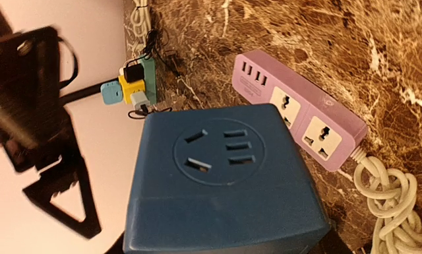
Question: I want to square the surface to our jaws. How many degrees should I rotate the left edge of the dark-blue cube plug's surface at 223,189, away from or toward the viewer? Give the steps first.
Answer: Normal (right, down, forward): x=0.00, y=-0.72, z=-0.69
Line between the fingertips: x=1.00, y=-0.02, z=0.01
Result: Turn it away from the viewer by 1°.

